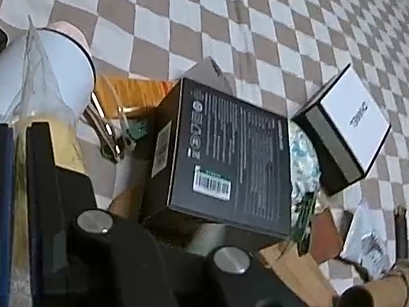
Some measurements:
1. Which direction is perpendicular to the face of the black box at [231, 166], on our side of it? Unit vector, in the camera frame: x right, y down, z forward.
x=0.53, y=-0.40, z=-0.75
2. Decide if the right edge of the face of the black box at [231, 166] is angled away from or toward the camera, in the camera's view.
away from the camera
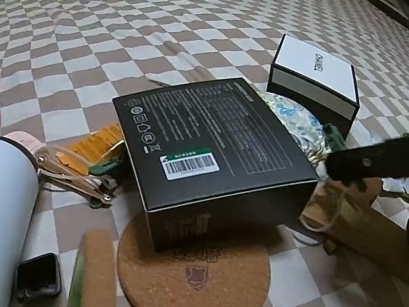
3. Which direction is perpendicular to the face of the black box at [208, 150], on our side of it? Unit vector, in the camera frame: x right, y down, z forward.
x=0.05, y=-0.70, z=-0.72
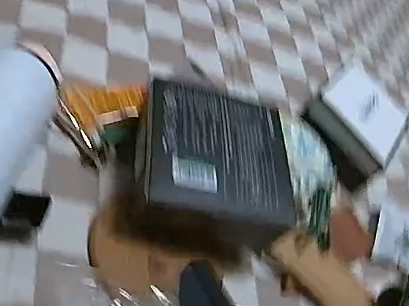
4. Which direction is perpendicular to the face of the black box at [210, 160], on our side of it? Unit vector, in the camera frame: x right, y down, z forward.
x=0.38, y=-0.55, z=-0.74
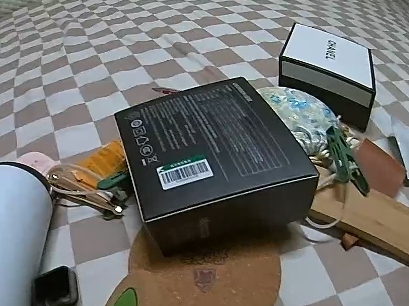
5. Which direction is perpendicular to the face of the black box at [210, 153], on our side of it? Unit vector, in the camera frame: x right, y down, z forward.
x=-0.11, y=-0.68, z=-0.72
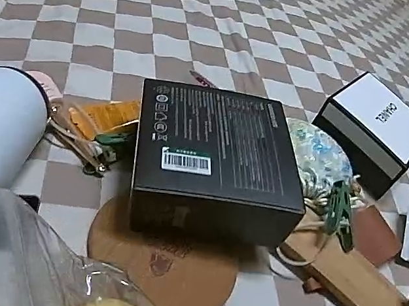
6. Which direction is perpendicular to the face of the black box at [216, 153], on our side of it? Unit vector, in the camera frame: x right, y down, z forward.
x=0.22, y=-0.67, z=-0.71
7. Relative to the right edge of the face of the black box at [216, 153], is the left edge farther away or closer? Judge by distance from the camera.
closer
